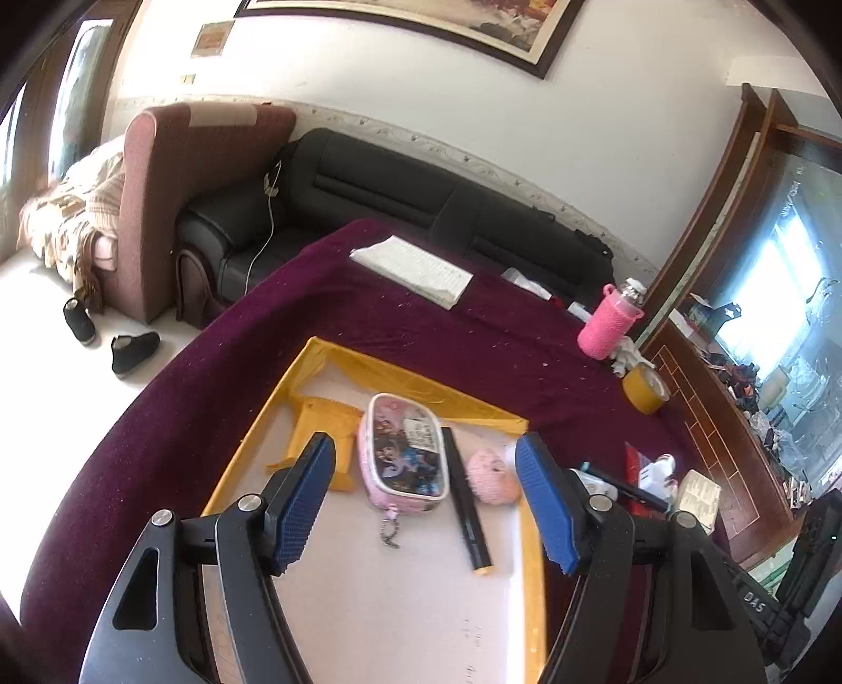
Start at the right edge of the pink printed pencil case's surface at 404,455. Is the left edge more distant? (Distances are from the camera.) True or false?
False.

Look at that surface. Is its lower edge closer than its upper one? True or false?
True.

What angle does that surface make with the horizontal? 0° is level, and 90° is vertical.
7°.

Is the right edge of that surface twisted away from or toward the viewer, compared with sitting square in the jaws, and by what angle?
Away by 28°.

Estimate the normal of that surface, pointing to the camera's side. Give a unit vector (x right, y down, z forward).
x=0.49, y=-0.72, z=-0.50

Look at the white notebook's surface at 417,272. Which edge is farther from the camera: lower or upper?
Upper.

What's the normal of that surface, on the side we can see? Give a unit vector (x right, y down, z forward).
x=0.38, y=-0.74, z=-0.55

